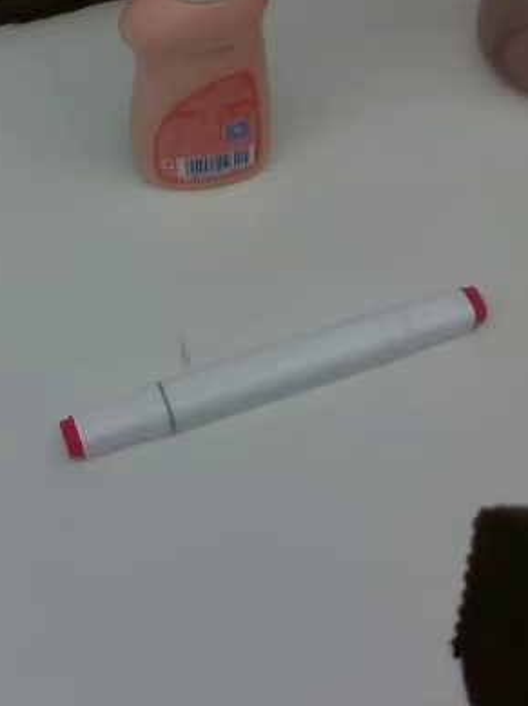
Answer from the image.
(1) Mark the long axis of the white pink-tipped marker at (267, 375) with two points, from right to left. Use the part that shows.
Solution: (484, 301) and (64, 444)
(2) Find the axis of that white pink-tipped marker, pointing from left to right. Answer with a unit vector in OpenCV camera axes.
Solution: x=0.91, y=-0.32, z=0.25
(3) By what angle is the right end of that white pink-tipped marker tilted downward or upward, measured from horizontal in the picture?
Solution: 19 degrees upward
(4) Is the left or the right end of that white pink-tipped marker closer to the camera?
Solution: the left end
